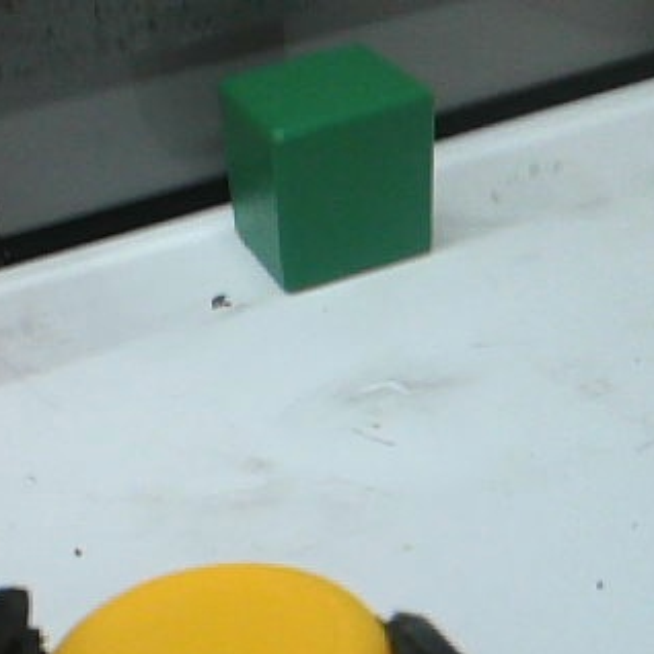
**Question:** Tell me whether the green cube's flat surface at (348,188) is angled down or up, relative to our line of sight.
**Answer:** Down.

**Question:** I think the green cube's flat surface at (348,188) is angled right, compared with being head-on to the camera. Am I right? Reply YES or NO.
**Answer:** YES

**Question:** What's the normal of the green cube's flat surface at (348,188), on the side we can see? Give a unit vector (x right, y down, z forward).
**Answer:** [0.37, 0.46, -0.80]

